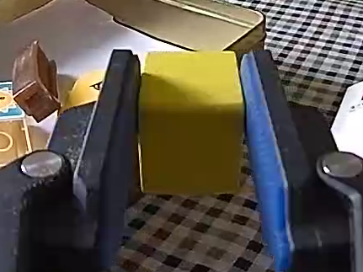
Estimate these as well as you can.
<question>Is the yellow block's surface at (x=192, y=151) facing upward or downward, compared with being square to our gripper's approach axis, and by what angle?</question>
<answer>down by 6 degrees</answer>
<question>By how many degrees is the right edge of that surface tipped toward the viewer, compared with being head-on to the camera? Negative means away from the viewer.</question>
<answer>4</answer>
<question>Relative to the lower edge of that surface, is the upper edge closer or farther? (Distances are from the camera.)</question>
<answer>closer</answer>
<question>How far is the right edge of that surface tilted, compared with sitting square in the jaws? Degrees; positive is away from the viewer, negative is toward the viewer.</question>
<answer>-3</answer>
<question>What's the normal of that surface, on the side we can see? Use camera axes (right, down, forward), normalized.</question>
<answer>[-0.06, 0.69, -0.72]</answer>
